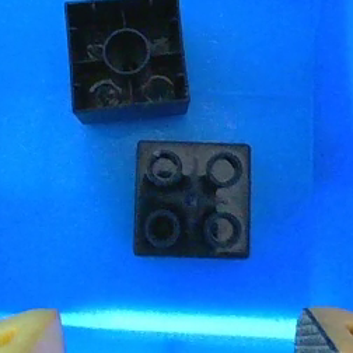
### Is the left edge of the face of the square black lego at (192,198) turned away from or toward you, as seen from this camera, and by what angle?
Toward me by 2°.

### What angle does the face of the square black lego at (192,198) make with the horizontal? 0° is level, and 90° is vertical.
3°.

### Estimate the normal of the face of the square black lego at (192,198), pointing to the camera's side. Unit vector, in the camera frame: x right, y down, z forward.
(0.00, -0.02, -1.00)

